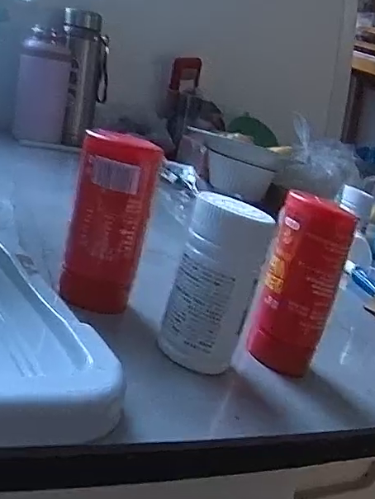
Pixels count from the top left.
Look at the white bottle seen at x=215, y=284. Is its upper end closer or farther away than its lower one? Closer.
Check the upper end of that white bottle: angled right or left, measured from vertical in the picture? Right.
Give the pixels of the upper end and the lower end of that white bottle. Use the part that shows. x=239, y=200 and x=186, y=367
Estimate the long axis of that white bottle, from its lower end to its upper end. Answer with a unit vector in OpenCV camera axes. [0.30, -0.93, -0.21]
